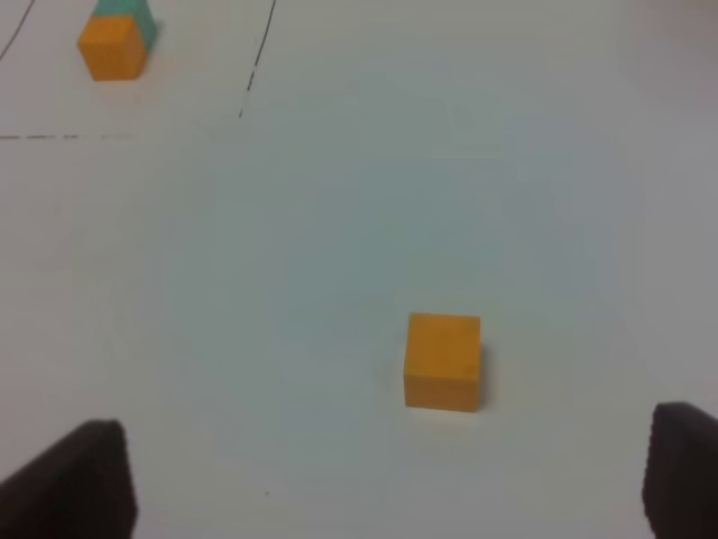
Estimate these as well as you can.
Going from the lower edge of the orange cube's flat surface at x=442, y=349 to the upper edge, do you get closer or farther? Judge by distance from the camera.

Farther.

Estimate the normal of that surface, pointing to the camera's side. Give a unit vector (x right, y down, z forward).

x=-0.06, y=-0.62, z=-0.78

